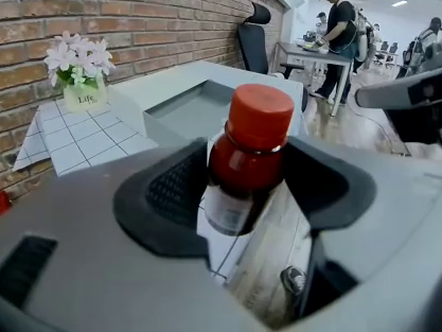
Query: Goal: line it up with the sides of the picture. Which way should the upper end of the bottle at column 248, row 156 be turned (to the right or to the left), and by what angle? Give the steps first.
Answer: Ends: upper column 268, row 86; lower column 220, row 232
Result: turn it left by 18°
